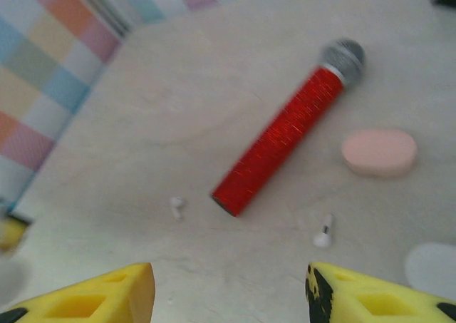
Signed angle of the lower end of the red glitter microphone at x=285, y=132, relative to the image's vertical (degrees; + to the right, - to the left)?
-39
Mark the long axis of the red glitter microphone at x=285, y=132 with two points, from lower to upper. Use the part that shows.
x=223, y=208 and x=358, y=43
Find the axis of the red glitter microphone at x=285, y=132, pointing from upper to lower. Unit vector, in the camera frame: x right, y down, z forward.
(-0.64, 0.77, -0.03)
